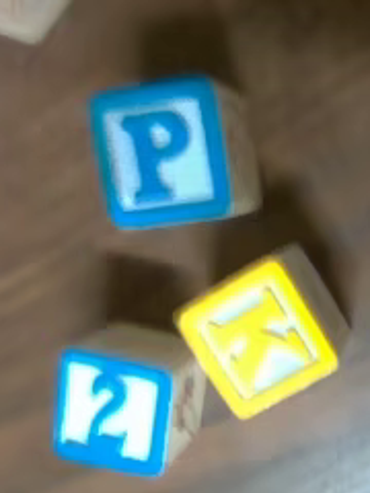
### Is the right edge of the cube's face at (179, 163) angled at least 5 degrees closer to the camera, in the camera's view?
yes

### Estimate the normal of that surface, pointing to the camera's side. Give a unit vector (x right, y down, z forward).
(-0.36, 0.13, -0.93)

